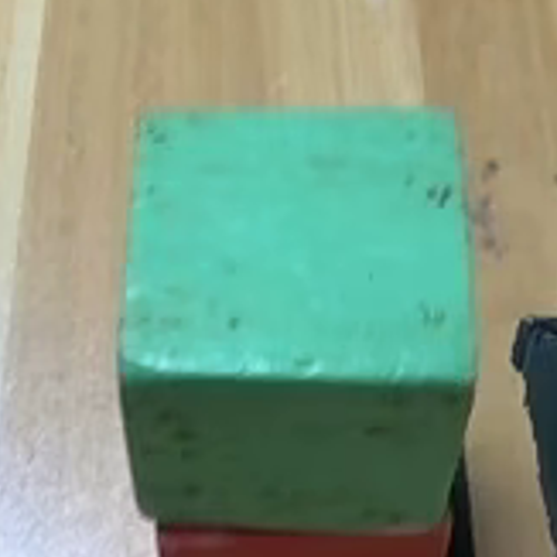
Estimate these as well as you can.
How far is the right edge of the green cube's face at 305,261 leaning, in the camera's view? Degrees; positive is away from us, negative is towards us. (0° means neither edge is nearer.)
4
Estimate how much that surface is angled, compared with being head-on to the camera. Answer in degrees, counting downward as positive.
-37
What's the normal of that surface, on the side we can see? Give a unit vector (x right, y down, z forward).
x=0.05, y=-0.60, z=-0.80
